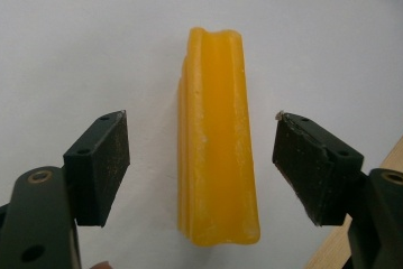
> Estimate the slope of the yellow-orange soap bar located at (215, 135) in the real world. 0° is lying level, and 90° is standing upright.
0°
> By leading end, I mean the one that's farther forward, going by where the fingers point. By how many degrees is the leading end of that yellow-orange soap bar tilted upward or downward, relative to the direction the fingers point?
upward by 56°
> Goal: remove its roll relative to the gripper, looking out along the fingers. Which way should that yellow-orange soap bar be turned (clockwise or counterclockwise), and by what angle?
turn it clockwise by 1°
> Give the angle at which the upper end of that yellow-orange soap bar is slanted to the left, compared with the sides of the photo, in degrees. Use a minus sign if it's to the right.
3
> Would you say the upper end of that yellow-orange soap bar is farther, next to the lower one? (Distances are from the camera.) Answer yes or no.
yes
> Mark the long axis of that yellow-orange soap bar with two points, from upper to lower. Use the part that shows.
(210, 26) and (220, 244)
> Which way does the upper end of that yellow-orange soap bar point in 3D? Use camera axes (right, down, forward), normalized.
(-0.03, -0.96, 0.29)
